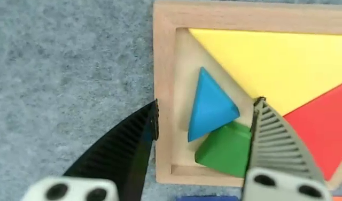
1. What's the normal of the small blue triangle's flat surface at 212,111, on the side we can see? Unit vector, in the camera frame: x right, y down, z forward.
(-0.07, 0.55, -0.84)
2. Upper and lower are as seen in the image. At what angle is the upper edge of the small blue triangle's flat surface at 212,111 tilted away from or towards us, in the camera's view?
Towards by 36 deg.
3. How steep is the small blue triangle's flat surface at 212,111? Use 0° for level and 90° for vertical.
6 deg.
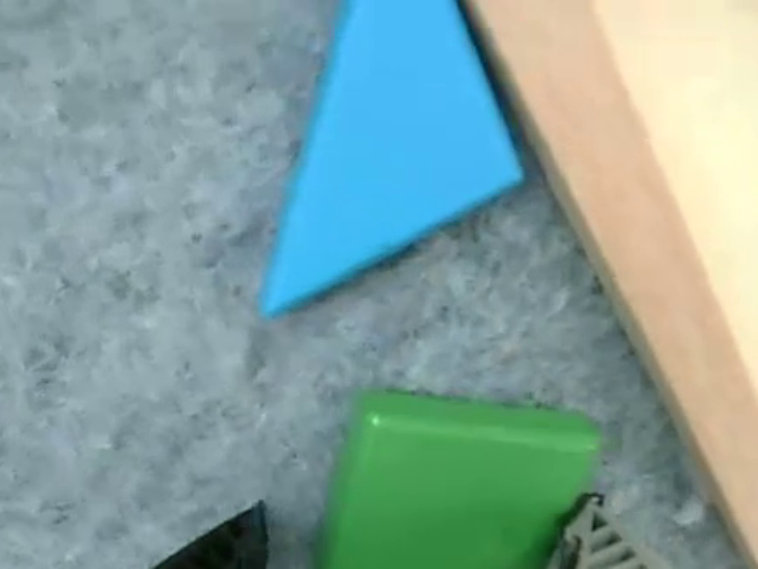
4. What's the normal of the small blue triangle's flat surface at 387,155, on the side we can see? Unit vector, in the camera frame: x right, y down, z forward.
(0.14, 0.31, -0.94)
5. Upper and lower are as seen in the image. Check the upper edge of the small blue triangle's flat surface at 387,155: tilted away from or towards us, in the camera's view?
Towards.
